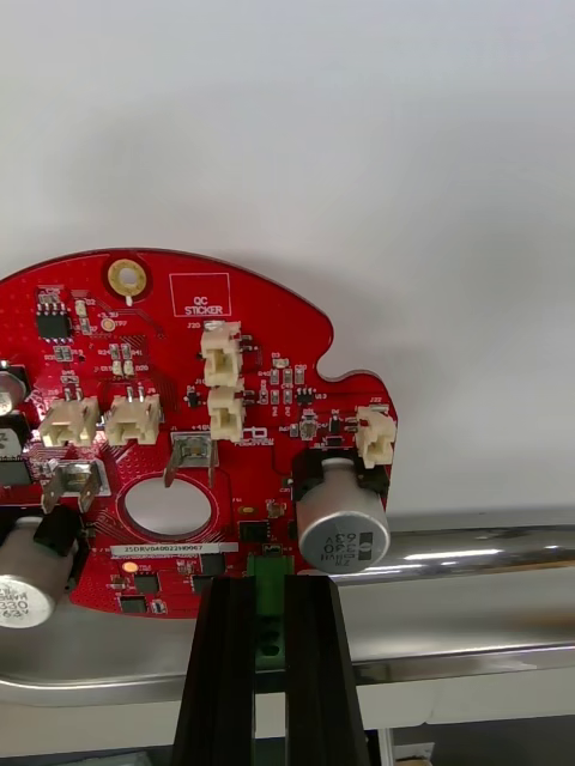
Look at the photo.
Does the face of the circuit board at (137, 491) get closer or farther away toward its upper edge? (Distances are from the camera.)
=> Closer.
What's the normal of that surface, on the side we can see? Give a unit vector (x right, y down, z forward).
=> (0.09, 0.45, -0.89)
